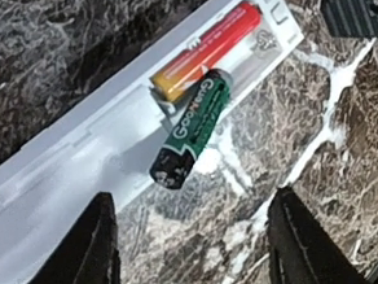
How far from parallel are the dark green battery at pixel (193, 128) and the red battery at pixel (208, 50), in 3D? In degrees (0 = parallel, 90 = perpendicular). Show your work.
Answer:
Ends: upper (224, 71); lower (161, 185)
Axis, lower to upper (right, down, forward): [0.42, -0.77, 0.48]
Other ends: right (256, 8); left (160, 92)
Other axis, left to right: [0.71, -0.67, 0.23]
Result: 23 deg.
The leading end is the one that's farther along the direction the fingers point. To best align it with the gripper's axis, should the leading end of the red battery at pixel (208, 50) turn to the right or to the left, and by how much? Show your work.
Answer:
Ends: right (256, 8); left (160, 92)
Axis, left to right (right, down, forward): [0.71, -0.67, 0.23]
Fingers: [0.00, -0.71, 0.70]
Result: Turn it left by 48 deg.
